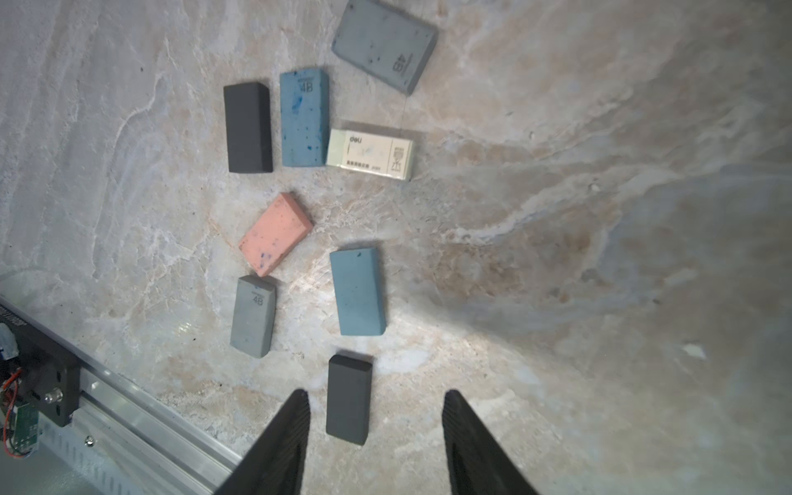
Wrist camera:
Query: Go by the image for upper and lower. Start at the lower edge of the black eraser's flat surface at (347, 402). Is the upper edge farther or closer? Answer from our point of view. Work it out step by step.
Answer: Normal (right, down, forward): [-0.24, 0.13, -0.96]
Result: closer
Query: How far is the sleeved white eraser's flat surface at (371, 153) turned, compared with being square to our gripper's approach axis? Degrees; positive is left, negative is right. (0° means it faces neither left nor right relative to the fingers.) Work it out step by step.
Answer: Normal (right, down, forward): [-0.26, 0.15, -0.95]
Fingers: [-0.05, -0.45, 0.89]
Result: 19
